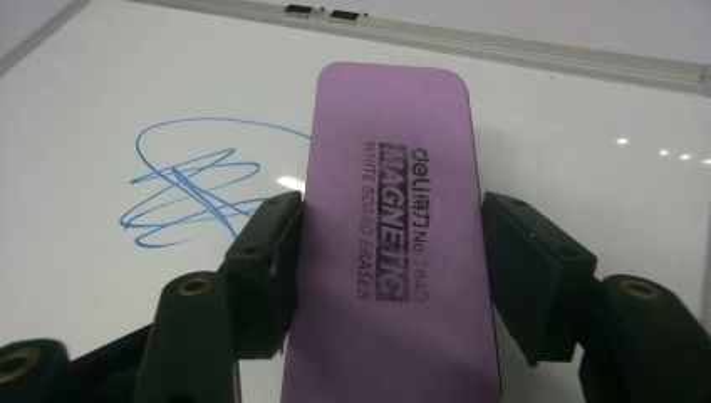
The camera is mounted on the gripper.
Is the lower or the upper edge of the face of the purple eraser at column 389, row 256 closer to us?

Lower

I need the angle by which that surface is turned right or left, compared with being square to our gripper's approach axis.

Left by 3 degrees

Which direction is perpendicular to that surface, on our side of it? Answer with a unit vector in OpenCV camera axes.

x=-0.03, y=-0.38, z=-0.92

